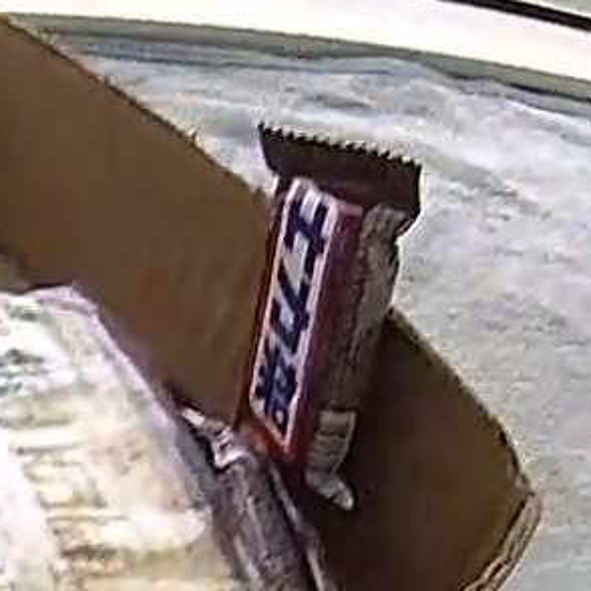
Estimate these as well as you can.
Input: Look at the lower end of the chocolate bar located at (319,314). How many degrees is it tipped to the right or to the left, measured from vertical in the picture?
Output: 12° to the left
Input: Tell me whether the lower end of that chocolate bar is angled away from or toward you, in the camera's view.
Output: away from me
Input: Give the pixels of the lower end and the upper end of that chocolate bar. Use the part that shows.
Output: (276,485) and (351,141)
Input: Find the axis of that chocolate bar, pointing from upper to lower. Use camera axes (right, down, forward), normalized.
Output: [-0.24, 0.95, 0.18]
